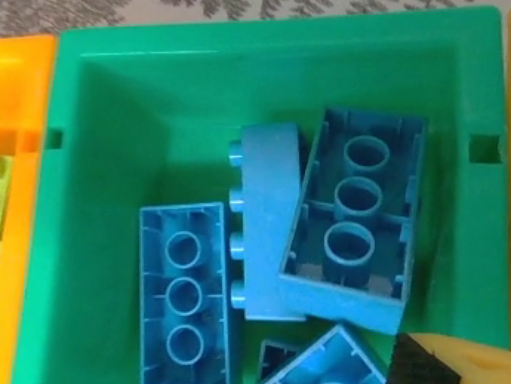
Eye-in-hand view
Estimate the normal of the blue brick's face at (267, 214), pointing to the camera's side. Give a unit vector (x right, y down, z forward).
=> (-0.24, -0.15, -0.96)
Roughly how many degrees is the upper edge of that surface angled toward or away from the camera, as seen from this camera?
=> 7 deg away.
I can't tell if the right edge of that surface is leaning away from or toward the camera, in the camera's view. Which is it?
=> Toward.
